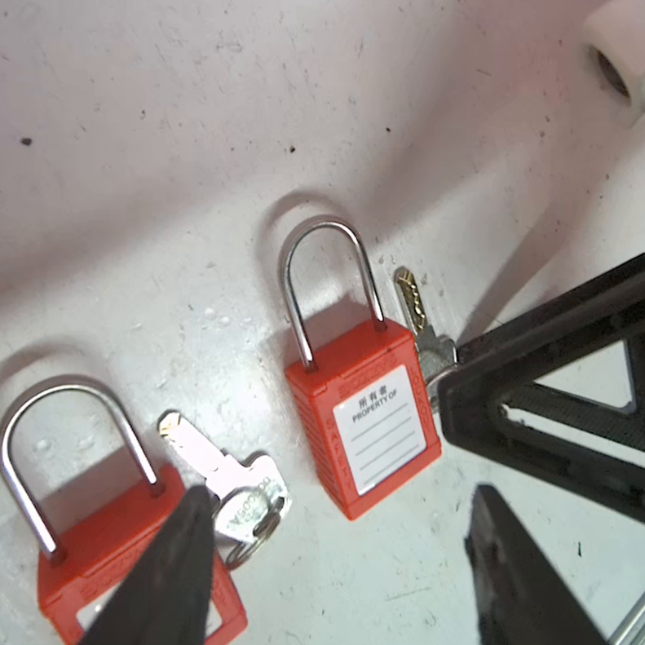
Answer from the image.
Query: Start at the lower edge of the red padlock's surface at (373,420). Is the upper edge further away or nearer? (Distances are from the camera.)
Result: nearer
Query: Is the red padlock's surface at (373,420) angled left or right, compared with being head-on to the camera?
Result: right
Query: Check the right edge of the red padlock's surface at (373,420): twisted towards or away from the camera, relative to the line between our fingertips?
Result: away from the camera
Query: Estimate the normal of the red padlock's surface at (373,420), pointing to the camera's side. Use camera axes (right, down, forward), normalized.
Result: [0.44, 0.28, -0.85]
